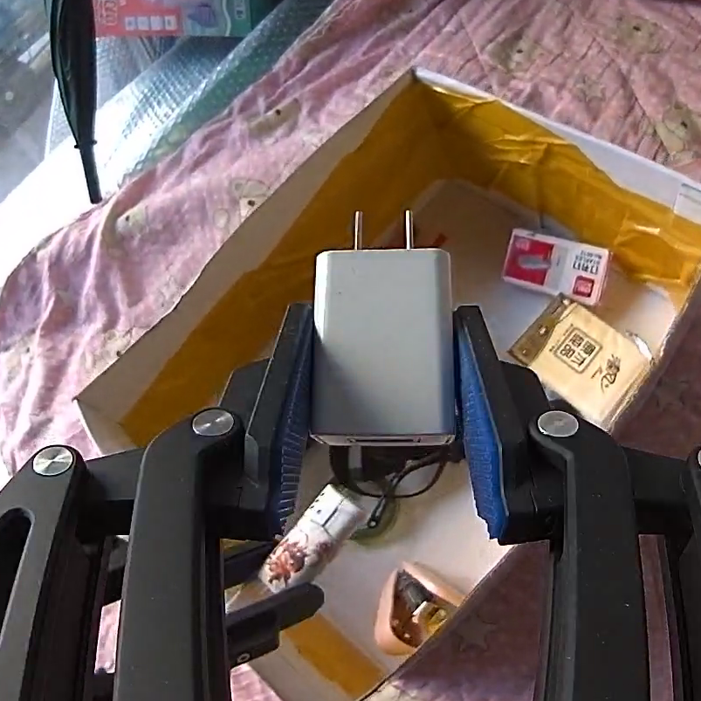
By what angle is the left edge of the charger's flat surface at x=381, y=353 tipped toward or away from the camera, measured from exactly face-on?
away from the camera by 3 deg
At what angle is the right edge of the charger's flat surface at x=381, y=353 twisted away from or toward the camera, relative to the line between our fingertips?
toward the camera by 4 deg
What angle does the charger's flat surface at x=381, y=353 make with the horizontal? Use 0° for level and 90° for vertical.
14 deg
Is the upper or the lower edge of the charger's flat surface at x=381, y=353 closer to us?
the lower edge
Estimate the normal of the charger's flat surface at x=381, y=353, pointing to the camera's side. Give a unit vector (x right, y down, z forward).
(-0.11, -0.26, -0.96)
